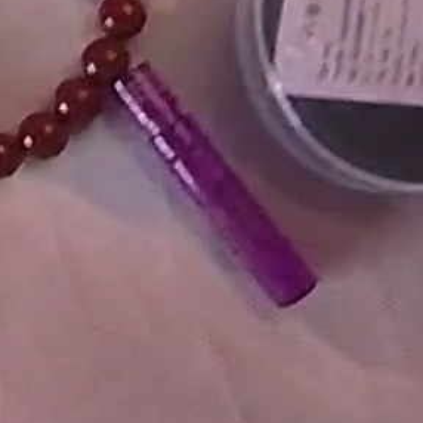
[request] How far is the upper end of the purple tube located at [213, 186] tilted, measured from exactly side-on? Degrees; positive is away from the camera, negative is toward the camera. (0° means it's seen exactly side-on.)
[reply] -7
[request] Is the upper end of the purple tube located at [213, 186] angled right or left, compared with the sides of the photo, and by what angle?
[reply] left by 37°
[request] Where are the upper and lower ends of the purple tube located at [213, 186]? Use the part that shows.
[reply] [127, 70] and [301, 298]
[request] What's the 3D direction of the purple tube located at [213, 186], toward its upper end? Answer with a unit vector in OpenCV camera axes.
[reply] [-0.58, -0.80, -0.13]
